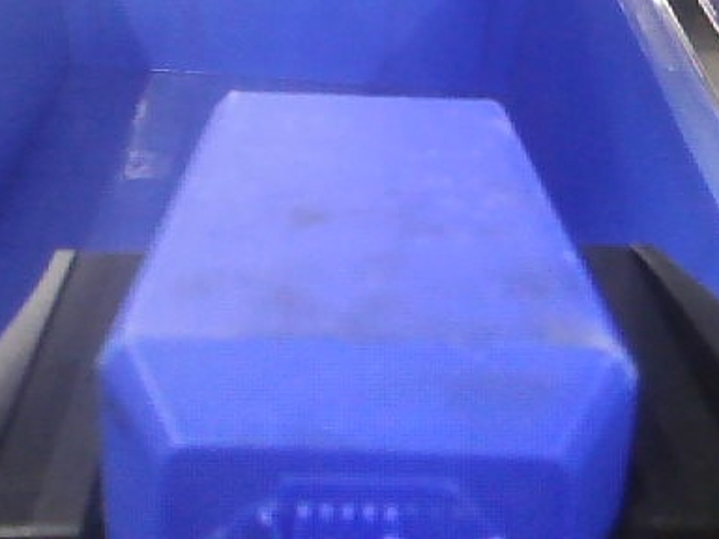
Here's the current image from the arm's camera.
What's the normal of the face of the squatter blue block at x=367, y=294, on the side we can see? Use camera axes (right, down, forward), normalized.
(0.05, -0.83, -0.56)

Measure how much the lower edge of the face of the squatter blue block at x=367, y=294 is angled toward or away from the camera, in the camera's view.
toward the camera by 55 deg

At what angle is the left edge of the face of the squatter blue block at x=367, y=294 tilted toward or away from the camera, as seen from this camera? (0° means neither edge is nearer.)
toward the camera by 6 deg

